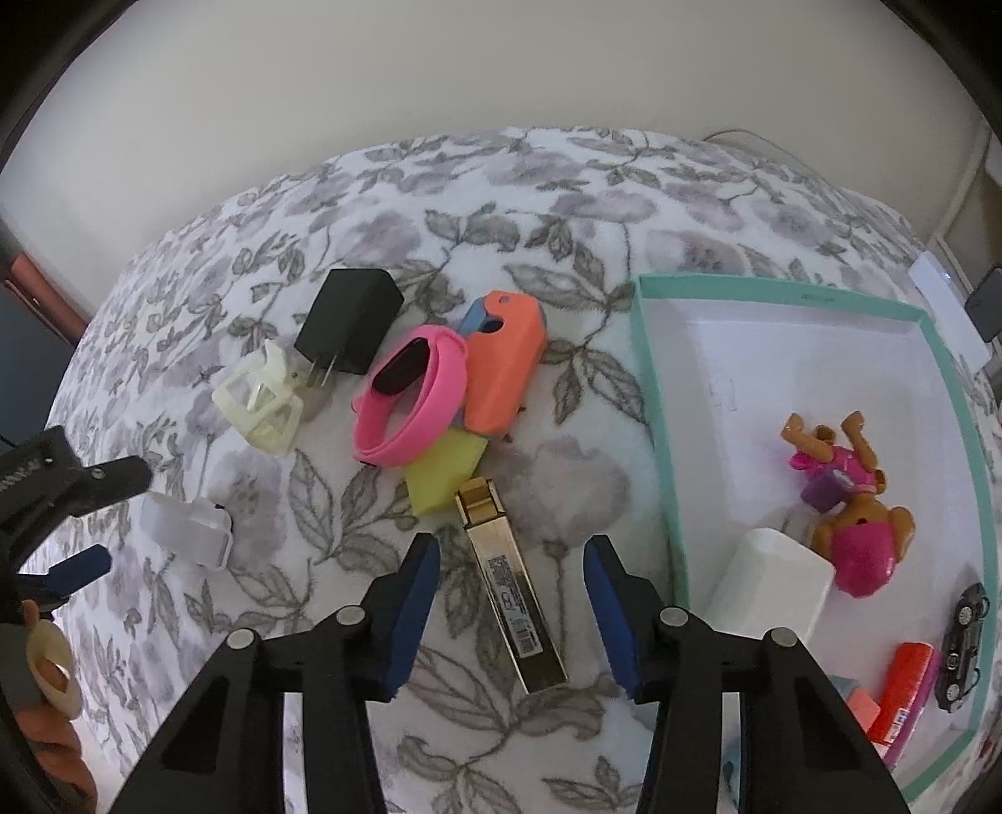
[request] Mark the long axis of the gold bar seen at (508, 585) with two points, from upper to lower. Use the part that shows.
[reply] (472, 479) and (547, 689)
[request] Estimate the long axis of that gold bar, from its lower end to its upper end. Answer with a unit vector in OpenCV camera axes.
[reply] [-0.32, -0.82, 0.48]
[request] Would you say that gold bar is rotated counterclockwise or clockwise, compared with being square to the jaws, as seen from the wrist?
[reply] counterclockwise
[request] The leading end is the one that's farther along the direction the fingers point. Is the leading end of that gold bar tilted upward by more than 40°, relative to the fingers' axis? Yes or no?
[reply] yes
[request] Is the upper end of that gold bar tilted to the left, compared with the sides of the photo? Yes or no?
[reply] yes
